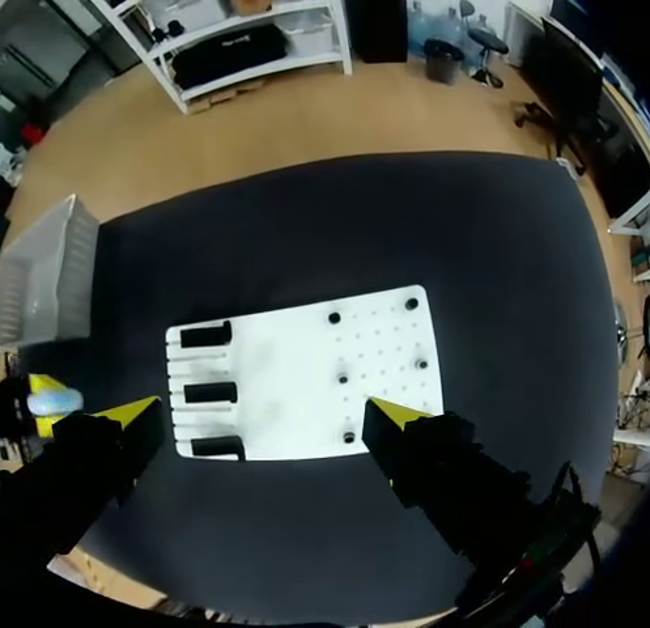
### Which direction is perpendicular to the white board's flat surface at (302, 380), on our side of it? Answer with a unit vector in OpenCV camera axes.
x=-0.07, y=-0.17, z=-0.98

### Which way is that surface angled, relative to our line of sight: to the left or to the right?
To the left.

